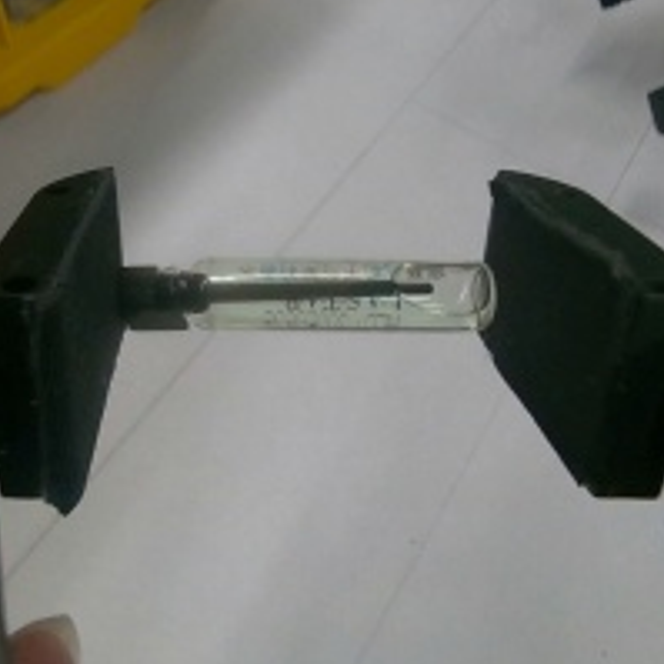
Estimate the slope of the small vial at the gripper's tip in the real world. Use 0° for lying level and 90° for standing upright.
4°
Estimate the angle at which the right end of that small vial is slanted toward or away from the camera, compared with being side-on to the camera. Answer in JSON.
{"direction": "away", "degrees": 4}
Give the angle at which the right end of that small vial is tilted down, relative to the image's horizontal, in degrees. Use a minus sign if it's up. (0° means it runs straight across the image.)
0
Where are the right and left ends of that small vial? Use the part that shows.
(492, 297) and (154, 295)
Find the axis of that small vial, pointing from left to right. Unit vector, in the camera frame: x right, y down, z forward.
x=1.00, y=0.00, z=0.09
